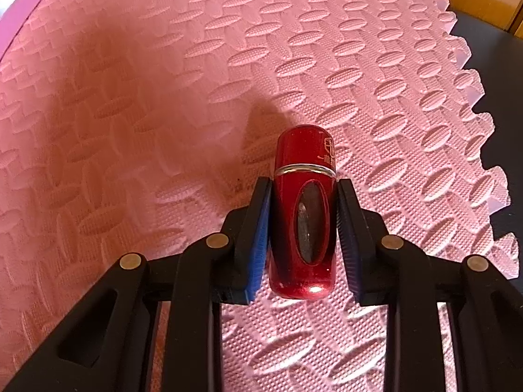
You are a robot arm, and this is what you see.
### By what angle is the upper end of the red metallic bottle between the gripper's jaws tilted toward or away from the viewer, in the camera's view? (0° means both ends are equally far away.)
away from the viewer by 14 deg

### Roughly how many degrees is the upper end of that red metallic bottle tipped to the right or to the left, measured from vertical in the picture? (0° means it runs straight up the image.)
0 deg

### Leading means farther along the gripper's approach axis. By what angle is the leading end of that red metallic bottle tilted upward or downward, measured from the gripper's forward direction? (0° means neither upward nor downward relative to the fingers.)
upward by 42 deg

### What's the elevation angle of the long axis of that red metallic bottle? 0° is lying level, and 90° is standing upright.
5 deg

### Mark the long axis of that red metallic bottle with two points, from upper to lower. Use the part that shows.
<302, 125> and <301, 299>

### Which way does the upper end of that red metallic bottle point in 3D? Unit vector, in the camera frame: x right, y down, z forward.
(0.06, -0.96, 0.27)

